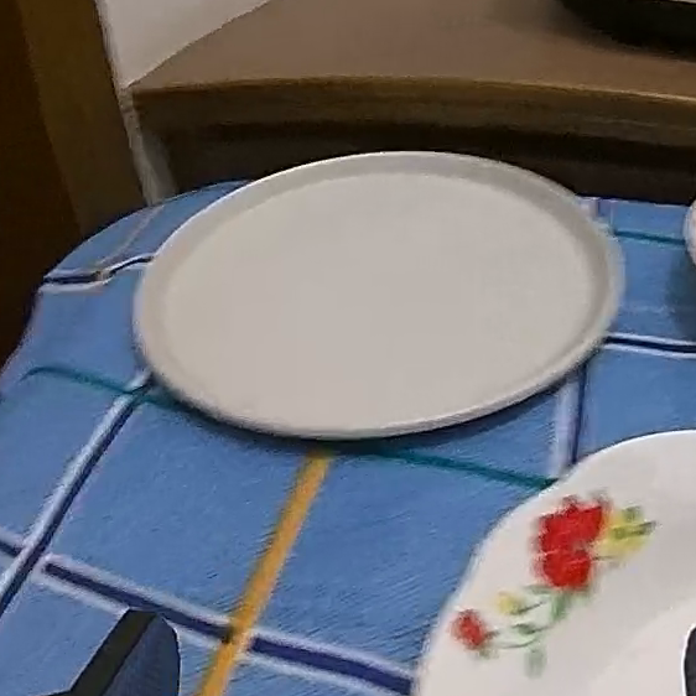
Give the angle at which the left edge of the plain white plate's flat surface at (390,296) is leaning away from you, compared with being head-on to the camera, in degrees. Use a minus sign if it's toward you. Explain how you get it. Normal (right, down, forward): [-0.12, -0.77, -0.63]
Result: 8
